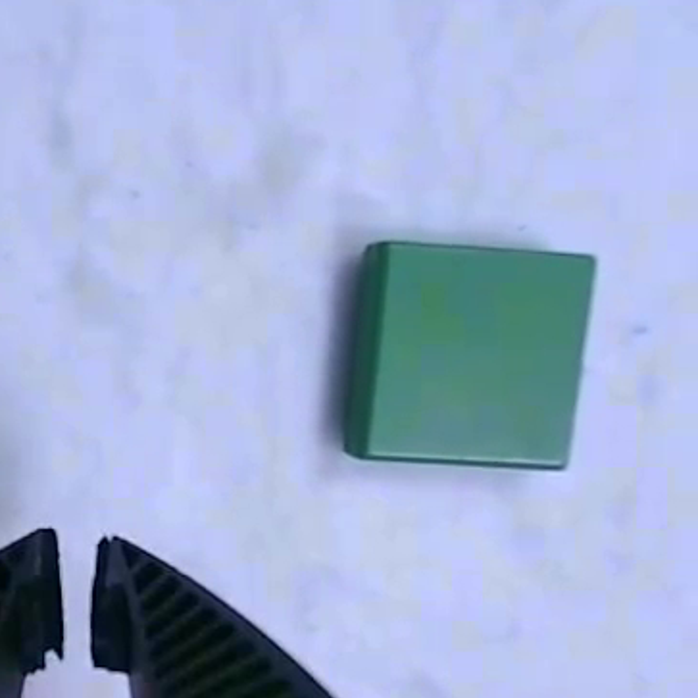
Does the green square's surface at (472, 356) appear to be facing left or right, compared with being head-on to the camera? Right
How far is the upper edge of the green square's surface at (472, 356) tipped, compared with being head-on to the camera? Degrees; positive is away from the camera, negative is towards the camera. -3
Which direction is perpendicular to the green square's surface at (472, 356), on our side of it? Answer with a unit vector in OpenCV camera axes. [0.26, 0.03, -0.96]
